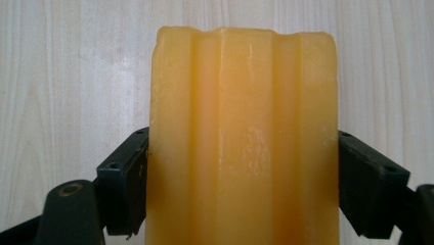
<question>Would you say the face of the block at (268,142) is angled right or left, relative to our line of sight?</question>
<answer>right</answer>
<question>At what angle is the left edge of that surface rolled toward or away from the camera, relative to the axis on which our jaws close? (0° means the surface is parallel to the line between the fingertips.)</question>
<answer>5° toward the camera</answer>
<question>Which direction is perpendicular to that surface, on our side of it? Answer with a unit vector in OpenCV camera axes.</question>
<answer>x=0.10, y=-0.06, z=-0.99</answer>
